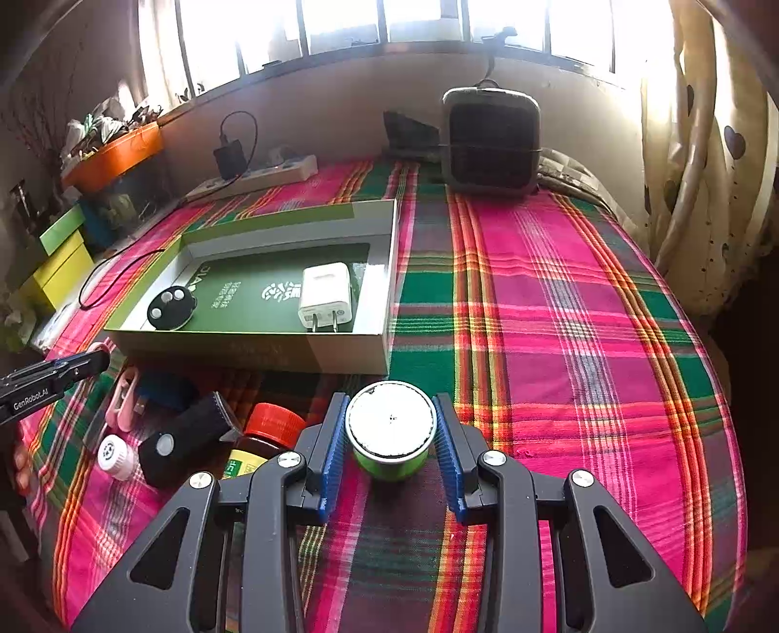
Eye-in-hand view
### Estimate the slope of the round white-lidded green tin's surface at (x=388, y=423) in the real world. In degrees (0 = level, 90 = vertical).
6 degrees

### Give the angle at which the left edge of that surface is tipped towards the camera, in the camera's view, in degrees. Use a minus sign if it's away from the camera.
0

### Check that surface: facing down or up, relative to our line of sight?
up

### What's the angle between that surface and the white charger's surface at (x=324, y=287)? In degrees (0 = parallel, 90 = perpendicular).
3 degrees

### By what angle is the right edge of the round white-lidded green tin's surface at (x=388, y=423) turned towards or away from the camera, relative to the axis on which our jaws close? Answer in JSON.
{"direction": "towards", "degrees": 1}

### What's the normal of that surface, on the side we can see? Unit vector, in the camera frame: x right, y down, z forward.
[0.00, -0.66, -0.75]

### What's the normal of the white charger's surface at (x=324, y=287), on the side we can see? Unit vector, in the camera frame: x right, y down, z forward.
[-0.05, -0.68, -0.73]

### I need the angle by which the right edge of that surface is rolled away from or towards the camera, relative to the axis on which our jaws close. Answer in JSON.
{"direction": "towards", "degrees": 4}

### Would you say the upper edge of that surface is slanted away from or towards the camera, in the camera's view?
away

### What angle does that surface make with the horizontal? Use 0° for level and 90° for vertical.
3 degrees

